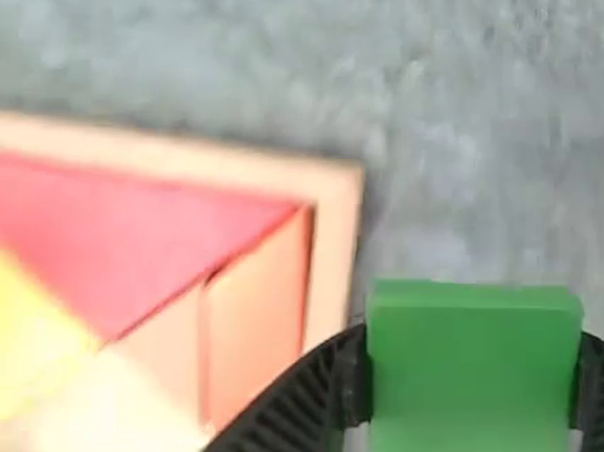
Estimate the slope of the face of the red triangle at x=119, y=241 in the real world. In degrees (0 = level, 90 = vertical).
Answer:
4 degrees.
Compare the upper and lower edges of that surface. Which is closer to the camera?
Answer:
Upper.
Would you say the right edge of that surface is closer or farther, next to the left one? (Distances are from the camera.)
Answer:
Closer.
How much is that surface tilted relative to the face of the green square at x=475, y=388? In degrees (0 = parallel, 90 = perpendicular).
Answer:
4 degrees.
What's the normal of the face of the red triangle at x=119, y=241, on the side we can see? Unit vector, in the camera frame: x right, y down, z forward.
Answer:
[-0.25, 0.30, -0.92]
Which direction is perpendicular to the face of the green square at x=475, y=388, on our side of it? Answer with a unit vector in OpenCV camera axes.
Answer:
[-0.20, 0.35, -0.91]
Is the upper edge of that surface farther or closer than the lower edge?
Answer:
Closer.
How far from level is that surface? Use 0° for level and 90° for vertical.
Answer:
2 degrees.
